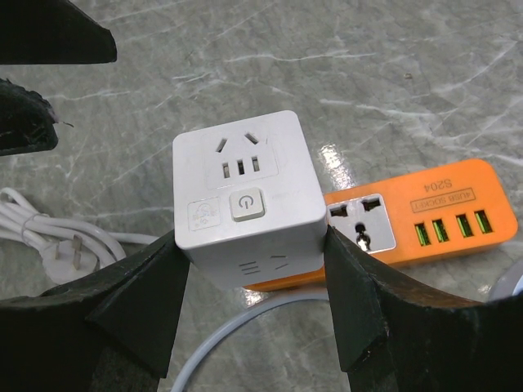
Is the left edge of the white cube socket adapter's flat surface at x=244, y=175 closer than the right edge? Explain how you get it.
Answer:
Normal (right, down, forward): (-0.14, -0.49, -0.86)
Result: no
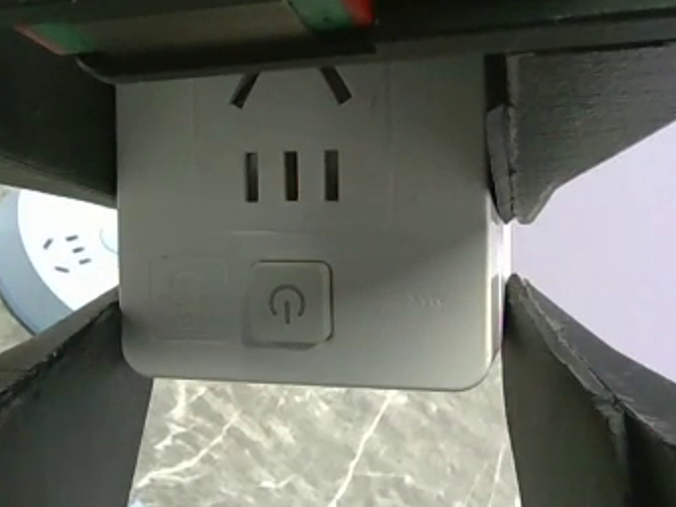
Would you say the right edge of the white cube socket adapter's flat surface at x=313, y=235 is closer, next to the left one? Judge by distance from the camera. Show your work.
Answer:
Normal (right, down, forward): (-0.25, 0.06, -0.97)
Result: yes
